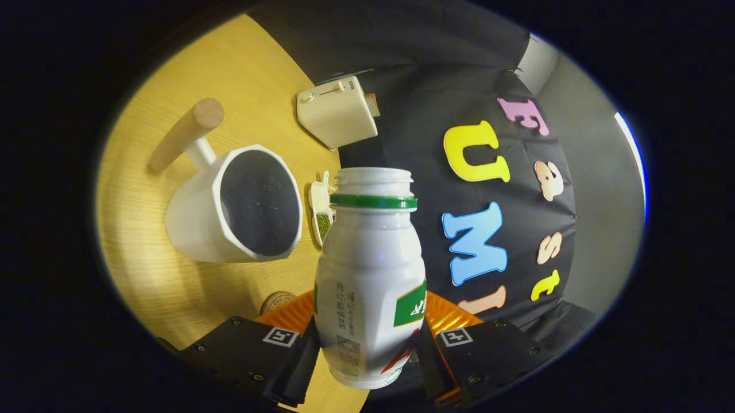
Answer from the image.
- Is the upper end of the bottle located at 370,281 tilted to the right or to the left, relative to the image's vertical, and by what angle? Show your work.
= Ends: upper 380,167; lower 359,388
Result: 5 deg right
